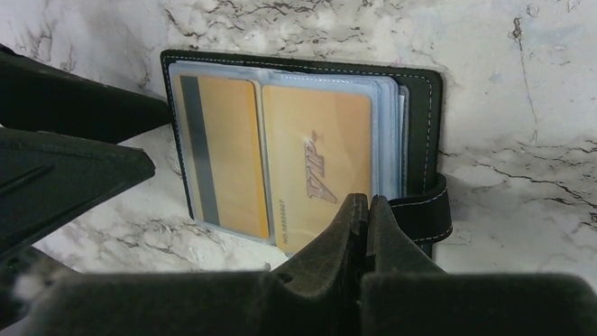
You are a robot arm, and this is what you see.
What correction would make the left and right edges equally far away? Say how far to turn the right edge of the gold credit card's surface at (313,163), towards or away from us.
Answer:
turn it away from us by 38°
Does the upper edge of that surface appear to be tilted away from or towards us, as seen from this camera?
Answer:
towards
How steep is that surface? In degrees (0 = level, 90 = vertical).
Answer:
1°
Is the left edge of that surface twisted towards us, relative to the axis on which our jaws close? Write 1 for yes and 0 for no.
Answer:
0
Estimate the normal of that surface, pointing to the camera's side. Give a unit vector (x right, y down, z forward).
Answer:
x=-0.61, y=0.32, z=-0.73
